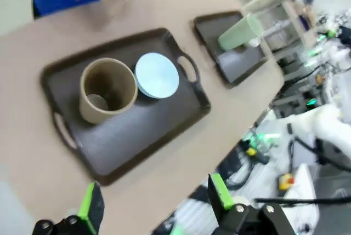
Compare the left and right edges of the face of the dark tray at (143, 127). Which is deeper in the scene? the right edge
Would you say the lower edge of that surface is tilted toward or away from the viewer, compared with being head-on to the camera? toward the viewer
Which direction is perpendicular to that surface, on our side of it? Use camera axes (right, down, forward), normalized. [0.53, -0.19, -0.82]
